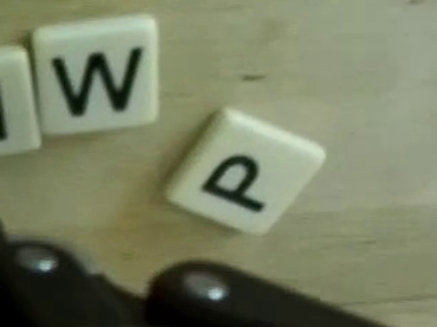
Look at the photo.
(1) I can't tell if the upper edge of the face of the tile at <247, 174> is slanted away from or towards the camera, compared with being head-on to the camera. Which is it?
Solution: Towards
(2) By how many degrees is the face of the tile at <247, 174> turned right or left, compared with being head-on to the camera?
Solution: 20 deg right
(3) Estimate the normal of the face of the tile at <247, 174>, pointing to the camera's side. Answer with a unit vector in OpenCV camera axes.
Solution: (0.28, 0.50, -0.82)
